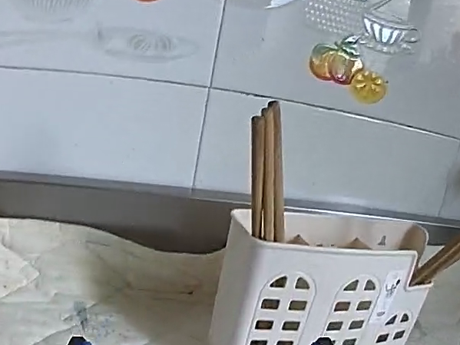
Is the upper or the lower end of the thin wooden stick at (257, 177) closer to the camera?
Upper
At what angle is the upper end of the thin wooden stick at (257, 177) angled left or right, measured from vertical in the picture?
0°
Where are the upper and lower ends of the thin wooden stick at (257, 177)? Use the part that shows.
(257, 115) and (257, 238)
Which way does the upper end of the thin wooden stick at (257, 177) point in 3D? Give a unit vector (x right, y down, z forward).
x=-0.04, y=-0.79, z=-0.62
